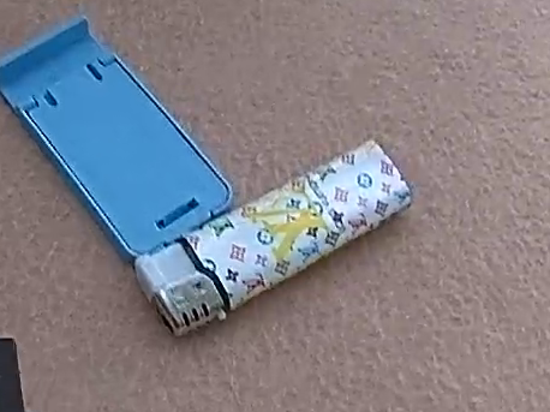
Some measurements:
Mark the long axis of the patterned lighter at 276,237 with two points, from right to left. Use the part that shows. 399,166 and 149,304
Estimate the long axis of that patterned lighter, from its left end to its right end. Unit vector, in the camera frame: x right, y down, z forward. x=0.81, y=-0.42, z=0.40
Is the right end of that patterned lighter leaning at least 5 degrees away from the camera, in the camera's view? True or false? true
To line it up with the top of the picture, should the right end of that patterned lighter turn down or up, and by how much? turn it down by 29 degrees
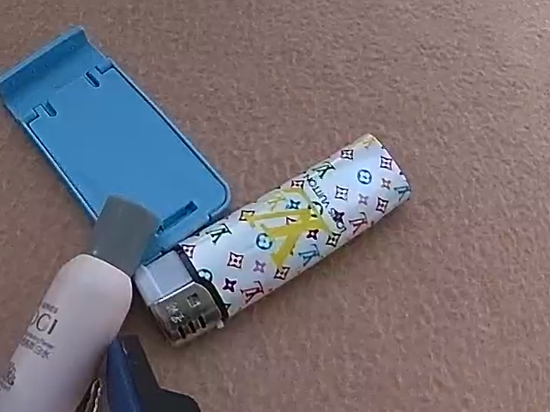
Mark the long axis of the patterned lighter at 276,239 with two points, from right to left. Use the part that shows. 396,158 and 151,314
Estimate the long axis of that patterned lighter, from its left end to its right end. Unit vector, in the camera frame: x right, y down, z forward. x=0.81, y=-0.48, z=0.34
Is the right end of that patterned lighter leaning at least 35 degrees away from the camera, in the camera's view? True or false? false
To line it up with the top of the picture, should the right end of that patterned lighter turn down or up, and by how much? turn it down by 32 degrees
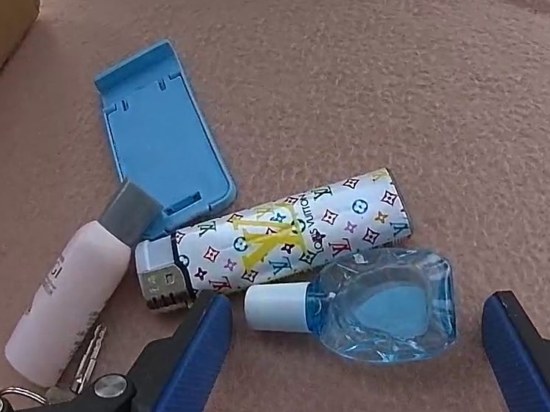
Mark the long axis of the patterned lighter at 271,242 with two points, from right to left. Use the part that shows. 403,199 and 138,283
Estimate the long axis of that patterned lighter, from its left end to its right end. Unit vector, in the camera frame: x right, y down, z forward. x=0.95, y=-0.30, z=-0.06
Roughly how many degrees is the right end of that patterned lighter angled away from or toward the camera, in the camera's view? toward the camera by 6 degrees
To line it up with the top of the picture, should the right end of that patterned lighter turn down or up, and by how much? turn it down by 18 degrees
